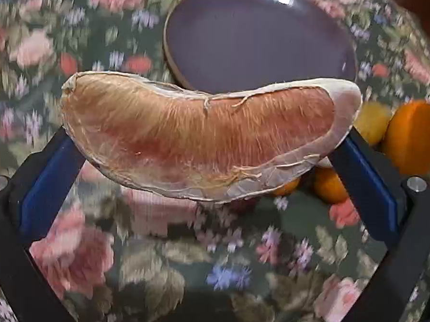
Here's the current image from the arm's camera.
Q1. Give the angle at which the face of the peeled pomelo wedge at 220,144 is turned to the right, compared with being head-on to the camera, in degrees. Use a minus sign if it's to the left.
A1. 3

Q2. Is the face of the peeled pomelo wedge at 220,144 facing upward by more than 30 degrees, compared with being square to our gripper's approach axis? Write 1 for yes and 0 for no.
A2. 0

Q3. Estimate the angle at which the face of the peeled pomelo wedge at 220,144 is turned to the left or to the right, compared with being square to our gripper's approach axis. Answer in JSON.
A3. {"direction": "none", "degrees": 0}

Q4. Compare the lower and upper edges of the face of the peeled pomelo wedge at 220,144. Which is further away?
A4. Lower

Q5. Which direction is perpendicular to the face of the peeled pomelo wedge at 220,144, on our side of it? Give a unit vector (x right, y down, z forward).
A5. [0.03, 0.44, -0.90]

